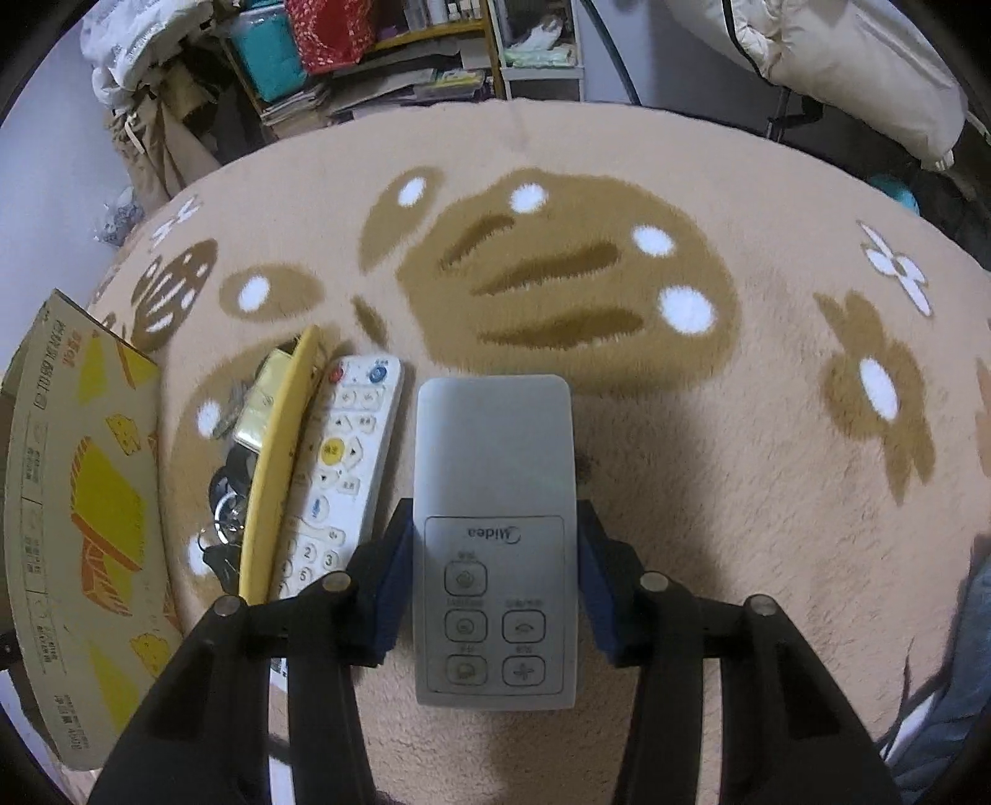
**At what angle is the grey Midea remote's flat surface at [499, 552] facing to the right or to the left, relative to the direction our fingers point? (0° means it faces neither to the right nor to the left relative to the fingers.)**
5° left

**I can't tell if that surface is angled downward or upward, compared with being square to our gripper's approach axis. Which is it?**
up

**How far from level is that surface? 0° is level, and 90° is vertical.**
5°

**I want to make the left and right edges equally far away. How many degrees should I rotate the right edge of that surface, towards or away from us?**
turn it 3° away from us

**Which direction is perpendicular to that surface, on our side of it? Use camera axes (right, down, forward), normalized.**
x=-0.06, y=-0.35, z=-0.94

